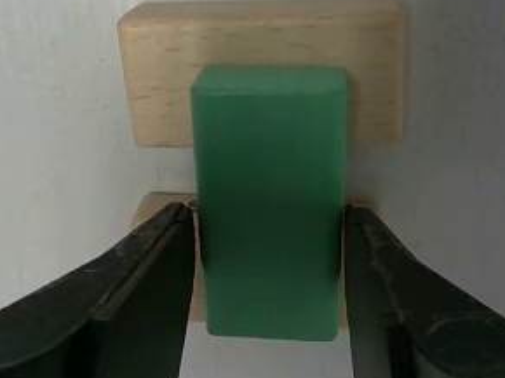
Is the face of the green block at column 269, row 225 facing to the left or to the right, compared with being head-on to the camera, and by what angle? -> 6 deg left.
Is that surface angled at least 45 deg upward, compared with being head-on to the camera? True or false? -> False.
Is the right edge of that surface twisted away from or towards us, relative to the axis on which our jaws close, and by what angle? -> 3 deg towards.
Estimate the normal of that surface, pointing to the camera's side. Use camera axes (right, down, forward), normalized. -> x=-0.12, y=0.46, z=-0.88
